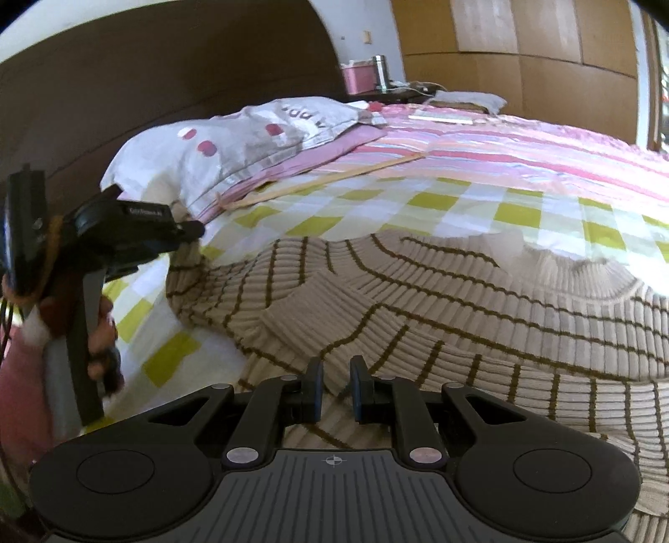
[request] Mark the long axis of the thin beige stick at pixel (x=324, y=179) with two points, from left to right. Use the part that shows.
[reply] (x=224, y=211) and (x=427, y=156)
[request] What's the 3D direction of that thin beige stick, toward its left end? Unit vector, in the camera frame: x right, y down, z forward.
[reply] (-0.85, 0.36, -0.38)
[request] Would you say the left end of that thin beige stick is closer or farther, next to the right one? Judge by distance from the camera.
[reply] Closer.
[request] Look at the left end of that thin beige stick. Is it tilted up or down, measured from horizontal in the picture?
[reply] Down.
